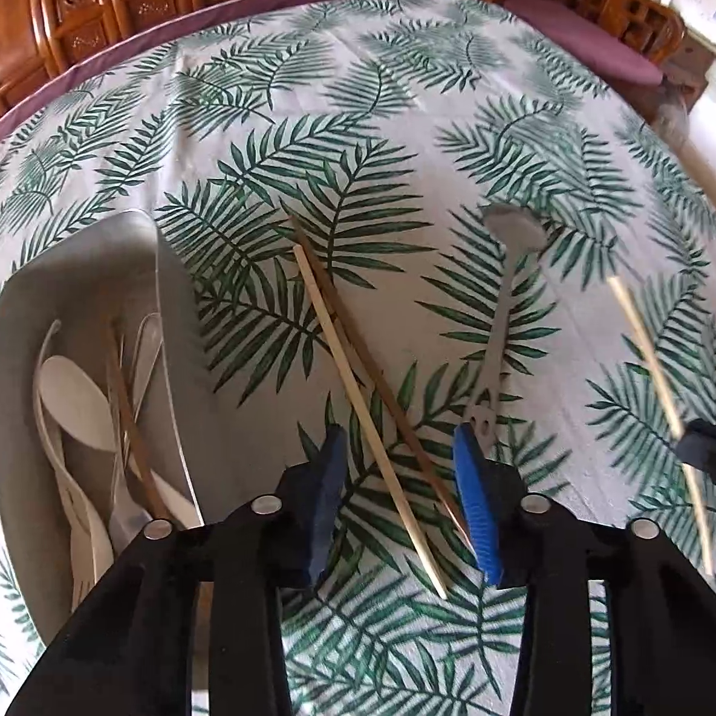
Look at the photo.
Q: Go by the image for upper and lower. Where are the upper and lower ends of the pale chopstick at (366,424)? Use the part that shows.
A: (297,244) and (447,597)
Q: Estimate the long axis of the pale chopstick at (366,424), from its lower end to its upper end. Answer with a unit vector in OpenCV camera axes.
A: x=-0.37, y=-0.88, z=0.29
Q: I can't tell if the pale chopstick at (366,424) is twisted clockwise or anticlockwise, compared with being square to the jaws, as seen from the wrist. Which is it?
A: Anticlockwise
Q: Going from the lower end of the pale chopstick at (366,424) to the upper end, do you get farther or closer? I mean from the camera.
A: Farther
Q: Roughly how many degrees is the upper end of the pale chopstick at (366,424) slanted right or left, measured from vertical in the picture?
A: Left by 23°
